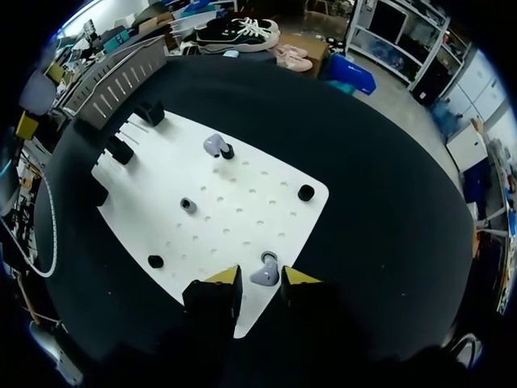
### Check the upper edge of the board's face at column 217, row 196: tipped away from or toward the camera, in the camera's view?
away from the camera

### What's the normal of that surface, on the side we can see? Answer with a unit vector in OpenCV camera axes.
(-0.03, -0.33, -0.95)

